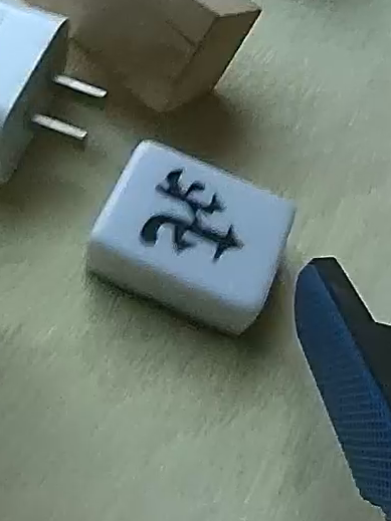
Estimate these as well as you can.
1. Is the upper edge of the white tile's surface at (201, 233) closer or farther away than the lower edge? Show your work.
Normal (right, down, forward): (0.19, -0.36, -0.91)
Result: Farther away.
